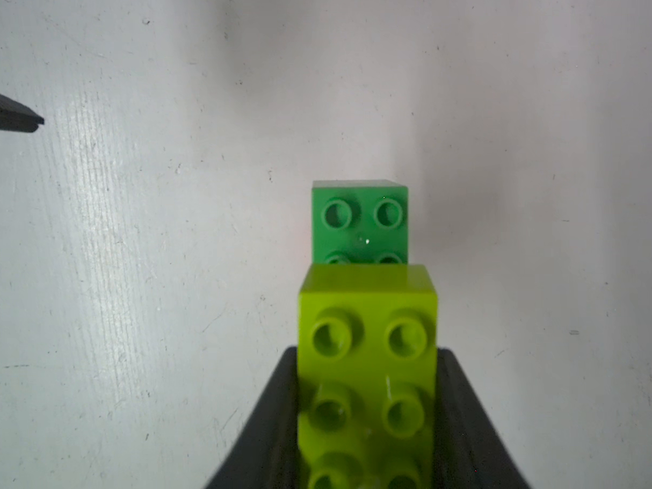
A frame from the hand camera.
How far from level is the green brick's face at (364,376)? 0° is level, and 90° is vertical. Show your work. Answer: Normal (right, down, forward): (-0.08, 0.18, -0.98)
Up: (0.05, 0.21, -0.98)
Result: 8 deg
